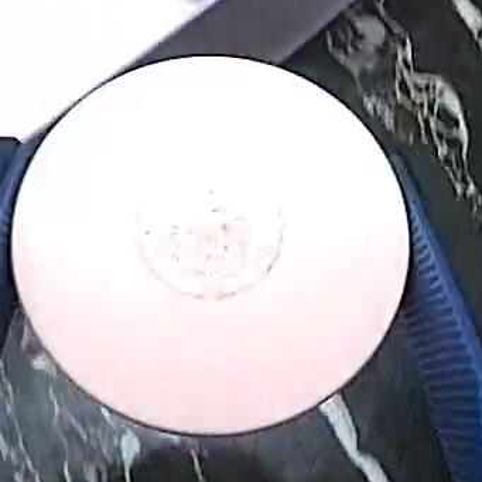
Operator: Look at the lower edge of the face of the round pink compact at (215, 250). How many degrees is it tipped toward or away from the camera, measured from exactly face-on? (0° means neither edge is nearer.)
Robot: 7 deg toward
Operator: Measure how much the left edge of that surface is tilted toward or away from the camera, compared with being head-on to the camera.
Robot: 3 deg toward
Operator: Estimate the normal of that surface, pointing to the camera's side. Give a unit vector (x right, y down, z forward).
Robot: (0.08, -0.14, -0.99)
